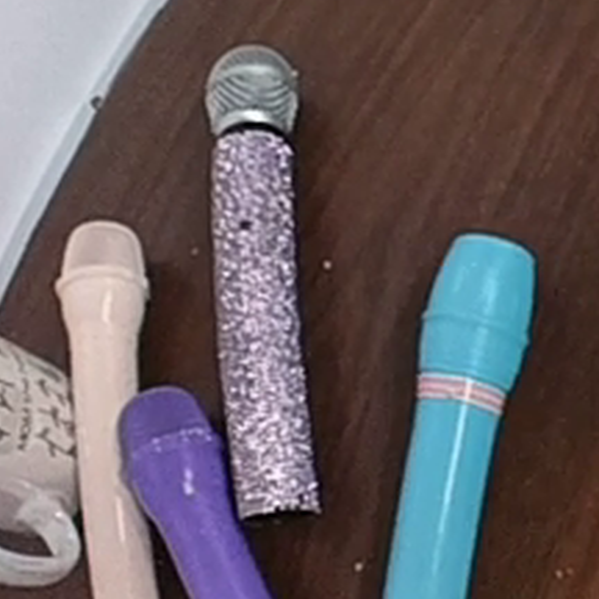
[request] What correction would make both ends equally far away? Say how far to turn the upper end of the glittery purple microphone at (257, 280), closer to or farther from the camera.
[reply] Turn it closer to the camera by 26 degrees.
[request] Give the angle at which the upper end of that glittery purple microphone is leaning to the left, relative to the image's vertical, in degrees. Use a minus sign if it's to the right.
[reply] 2
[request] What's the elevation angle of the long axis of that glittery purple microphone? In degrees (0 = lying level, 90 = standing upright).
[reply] 2 degrees.
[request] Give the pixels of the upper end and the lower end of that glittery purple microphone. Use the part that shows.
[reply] (258, 45) and (278, 515)
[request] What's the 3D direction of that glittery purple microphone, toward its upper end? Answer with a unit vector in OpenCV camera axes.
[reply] x=-0.06, y=-0.92, z=0.39
